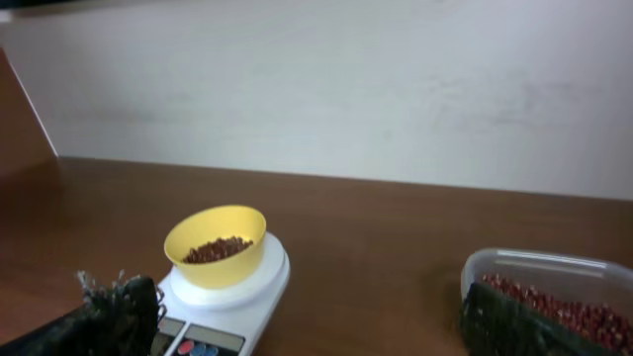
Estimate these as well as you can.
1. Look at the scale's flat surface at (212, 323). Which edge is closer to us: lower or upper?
Lower.
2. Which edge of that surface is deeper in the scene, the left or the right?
Left.
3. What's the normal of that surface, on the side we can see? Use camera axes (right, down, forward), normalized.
[-0.09, -0.85, -0.52]
